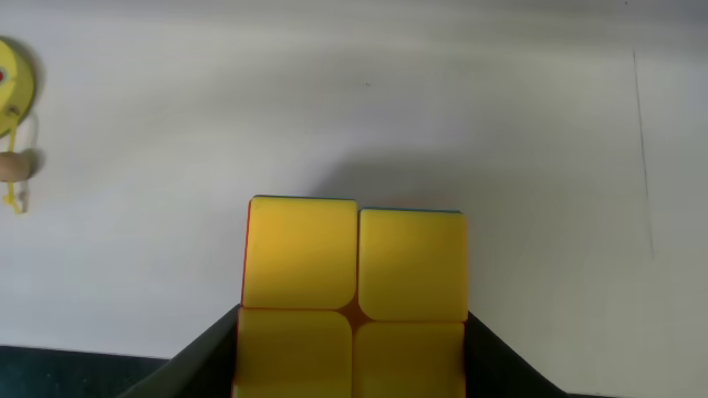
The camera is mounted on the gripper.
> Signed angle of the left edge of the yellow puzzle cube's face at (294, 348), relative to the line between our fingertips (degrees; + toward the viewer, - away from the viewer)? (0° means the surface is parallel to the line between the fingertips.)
5
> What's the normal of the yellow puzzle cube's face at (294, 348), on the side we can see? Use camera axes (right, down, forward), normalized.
(0.09, -0.16, -0.98)
